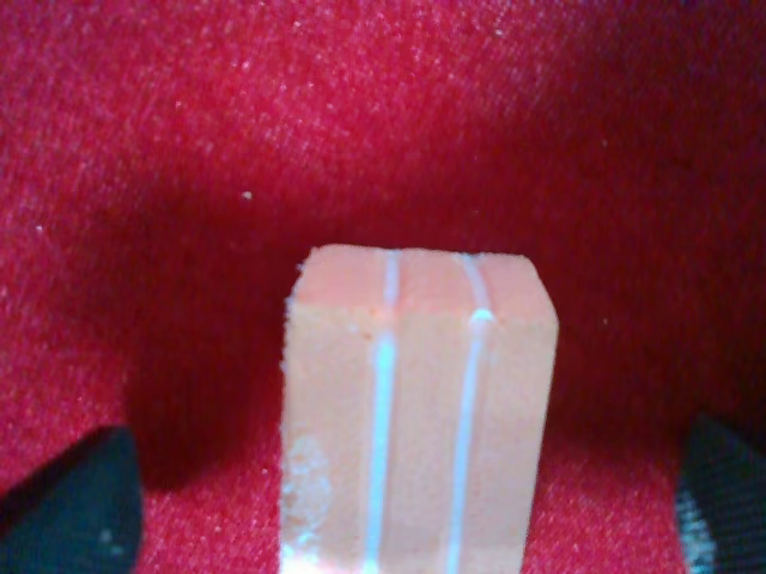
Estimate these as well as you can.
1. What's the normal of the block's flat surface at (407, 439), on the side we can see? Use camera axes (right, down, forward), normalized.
(-0.03, 0.36, -0.93)
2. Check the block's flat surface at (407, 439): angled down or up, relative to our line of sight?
Down.
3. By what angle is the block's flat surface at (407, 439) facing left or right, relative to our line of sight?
0°.
